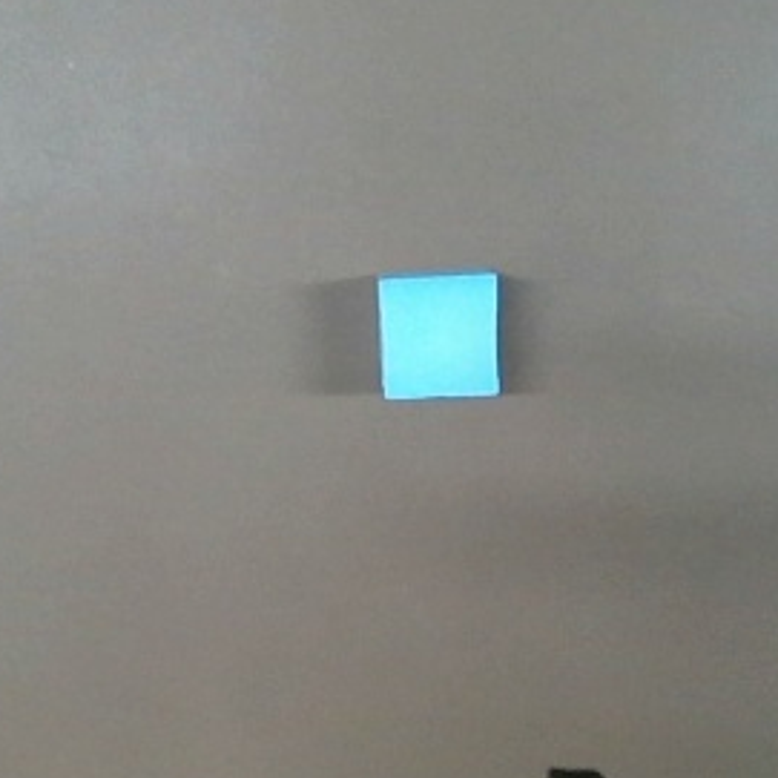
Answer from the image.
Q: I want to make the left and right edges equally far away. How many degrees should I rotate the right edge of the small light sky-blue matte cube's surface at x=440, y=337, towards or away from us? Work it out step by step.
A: Normal (right, down, forward): (0.03, 0.14, -0.99)
Result: Turn it 4 degrees towards us
